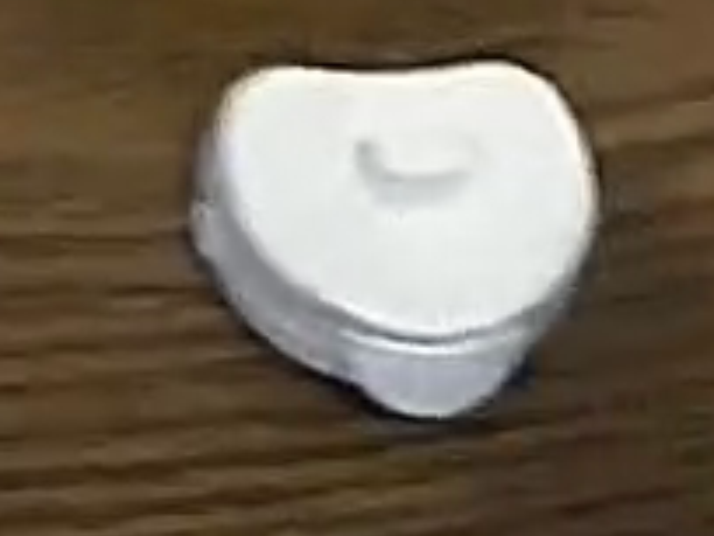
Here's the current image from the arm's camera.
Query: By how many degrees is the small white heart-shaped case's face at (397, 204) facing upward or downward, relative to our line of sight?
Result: Up by 33°.
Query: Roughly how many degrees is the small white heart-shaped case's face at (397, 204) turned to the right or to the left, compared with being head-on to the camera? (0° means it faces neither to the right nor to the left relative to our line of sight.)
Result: Right by 13°.
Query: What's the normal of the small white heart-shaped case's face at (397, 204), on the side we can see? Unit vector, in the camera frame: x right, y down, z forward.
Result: x=0.17, y=-0.52, z=-0.84
